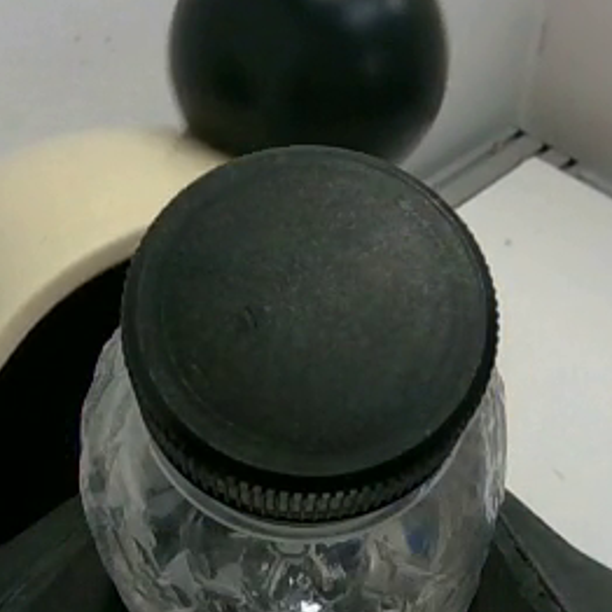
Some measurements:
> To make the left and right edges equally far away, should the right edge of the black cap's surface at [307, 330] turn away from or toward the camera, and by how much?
Turn it away from the camera by 1 degree
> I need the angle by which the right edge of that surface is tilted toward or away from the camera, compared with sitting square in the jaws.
Away from the camera by 1 degree
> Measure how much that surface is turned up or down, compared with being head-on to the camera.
Up by 26 degrees
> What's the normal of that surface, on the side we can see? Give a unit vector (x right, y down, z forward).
(-0.02, -0.46, -0.89)
